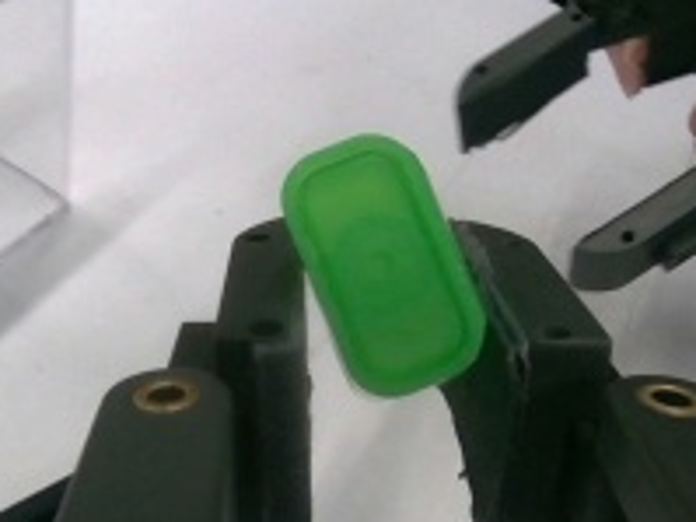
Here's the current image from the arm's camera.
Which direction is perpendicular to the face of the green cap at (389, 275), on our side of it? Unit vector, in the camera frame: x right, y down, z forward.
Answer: (0.00, -0.08, -1.00)
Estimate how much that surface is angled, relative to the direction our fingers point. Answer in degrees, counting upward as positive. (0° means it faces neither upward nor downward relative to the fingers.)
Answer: 15
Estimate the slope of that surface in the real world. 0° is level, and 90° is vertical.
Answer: 44°.
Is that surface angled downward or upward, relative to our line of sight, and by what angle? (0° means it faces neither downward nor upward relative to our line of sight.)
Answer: Up by 3°.
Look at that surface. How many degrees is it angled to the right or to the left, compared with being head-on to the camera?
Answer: Right by 3°.
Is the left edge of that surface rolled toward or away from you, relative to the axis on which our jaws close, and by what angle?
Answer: Away by 2°.
